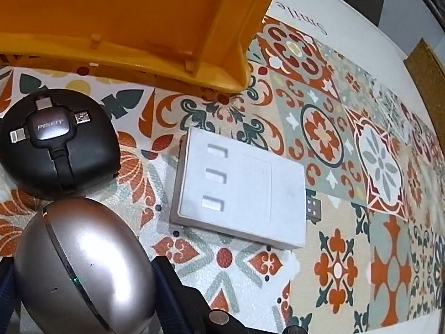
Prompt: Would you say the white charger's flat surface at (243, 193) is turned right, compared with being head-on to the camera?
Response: Yes.

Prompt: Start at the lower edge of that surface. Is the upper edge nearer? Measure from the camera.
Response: No.

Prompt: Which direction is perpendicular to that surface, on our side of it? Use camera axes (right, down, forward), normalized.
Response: (0.41, -0.40, -0.82)

